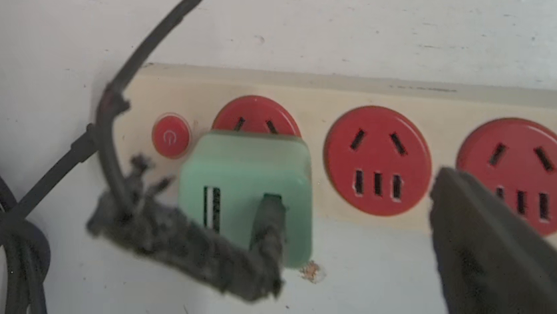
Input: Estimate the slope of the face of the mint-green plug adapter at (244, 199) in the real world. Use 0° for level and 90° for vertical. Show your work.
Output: Normal (right, down, forward): [-0.06, 0.32, -0.95]
Up: [-0.08, 0.35, -0.93]
Result: 2 degrees
